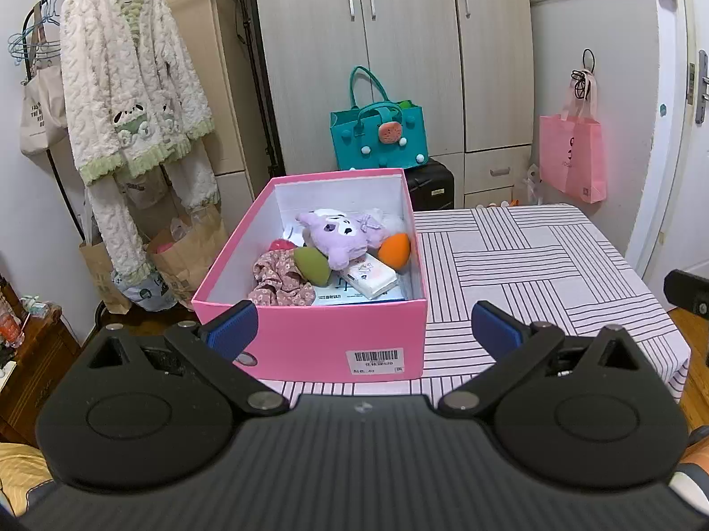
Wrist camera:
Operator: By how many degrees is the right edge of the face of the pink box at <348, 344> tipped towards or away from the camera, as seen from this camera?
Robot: 5 deg towards
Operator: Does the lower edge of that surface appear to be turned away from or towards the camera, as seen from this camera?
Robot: away
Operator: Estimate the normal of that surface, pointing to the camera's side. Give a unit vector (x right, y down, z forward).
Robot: x=-0.05, y=0.61, z=-0.79
